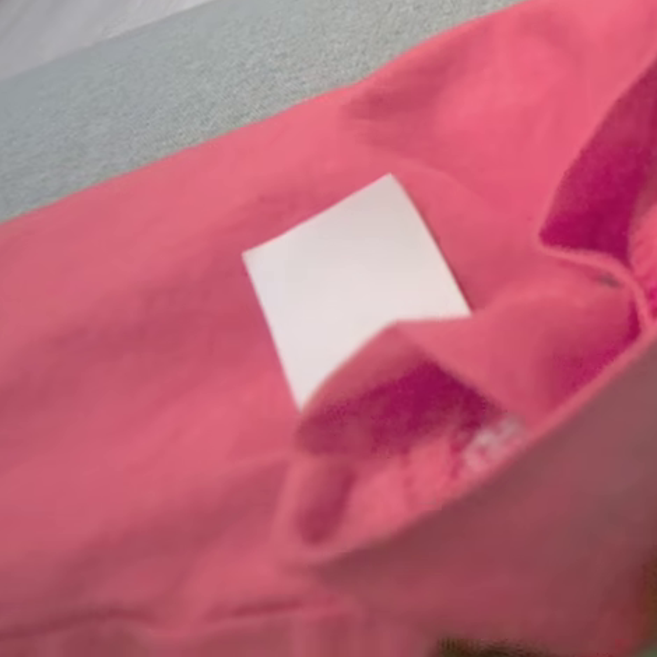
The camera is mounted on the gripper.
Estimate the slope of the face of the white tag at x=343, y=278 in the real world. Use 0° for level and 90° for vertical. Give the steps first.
Normal (right, down, forward): [-0.49, -0.38, -0.79]
Up: [-0.58, -0.48, -0.66]
Result: 11°
